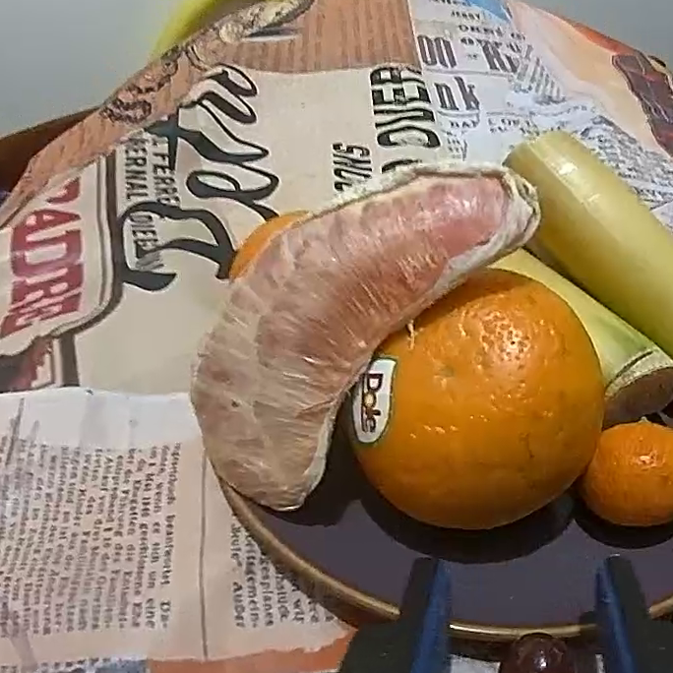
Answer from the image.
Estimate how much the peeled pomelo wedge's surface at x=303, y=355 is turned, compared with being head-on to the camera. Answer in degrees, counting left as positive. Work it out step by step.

Normal (right, down, forward): (-0.28, 0.08, -0.96)
Result: 20

